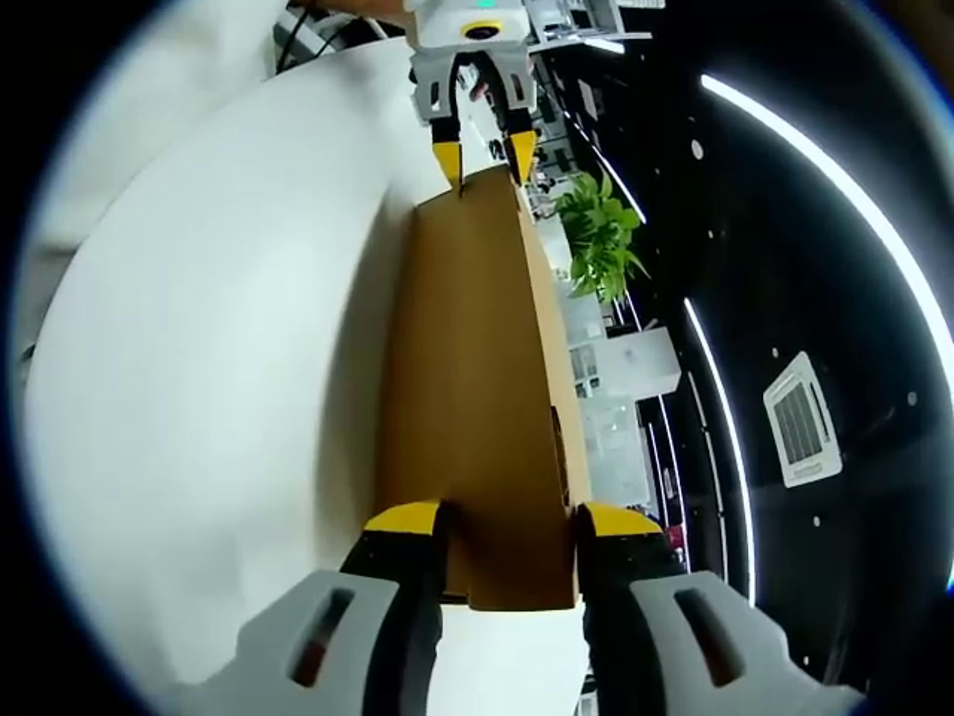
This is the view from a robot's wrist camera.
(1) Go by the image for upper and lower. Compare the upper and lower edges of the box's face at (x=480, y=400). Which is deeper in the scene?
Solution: Upper
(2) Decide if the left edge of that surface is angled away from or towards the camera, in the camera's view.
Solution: Away
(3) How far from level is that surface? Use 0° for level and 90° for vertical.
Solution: 86°
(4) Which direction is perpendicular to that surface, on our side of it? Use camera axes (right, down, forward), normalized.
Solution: [-0.48, -0.44, -0.76]
